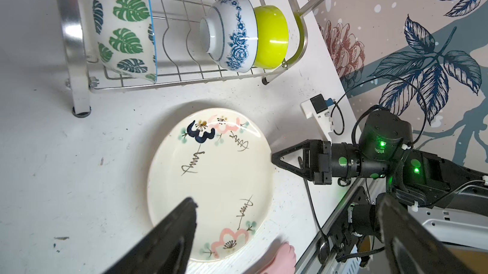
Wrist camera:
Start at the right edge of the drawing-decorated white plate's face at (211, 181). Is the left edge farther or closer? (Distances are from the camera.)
Closer.
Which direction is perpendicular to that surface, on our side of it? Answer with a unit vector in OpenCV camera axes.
x=0.54, y=-0.19, z=-0.82
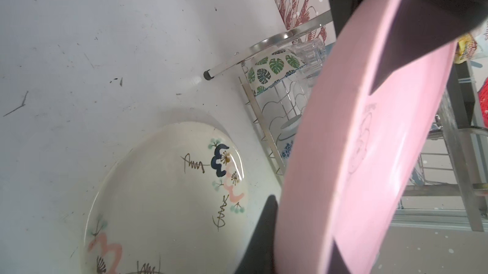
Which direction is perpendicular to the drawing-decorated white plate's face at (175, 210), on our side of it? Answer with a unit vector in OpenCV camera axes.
x=0.69, y=-0.09, z=-0.72
